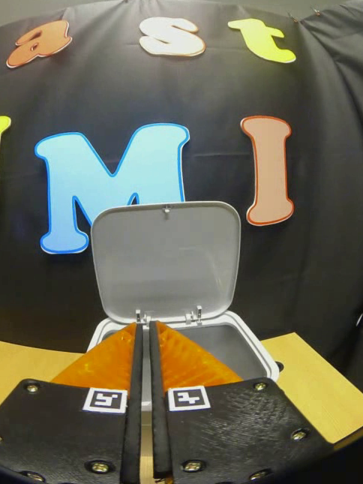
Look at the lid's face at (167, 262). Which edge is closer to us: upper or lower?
the upper edge
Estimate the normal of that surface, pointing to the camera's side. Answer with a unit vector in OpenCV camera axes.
[0.13, 0.33, -0.93]
